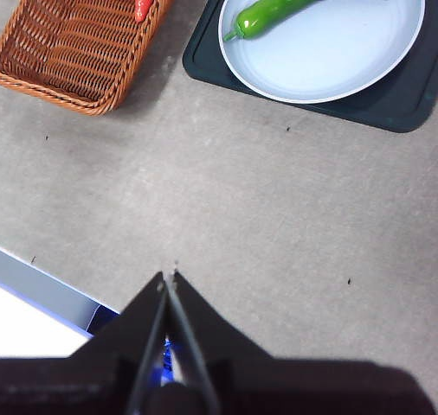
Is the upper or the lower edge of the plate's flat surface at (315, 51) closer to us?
Lower.
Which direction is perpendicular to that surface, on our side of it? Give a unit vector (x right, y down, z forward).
[-0.20, -0.24, -0.95]
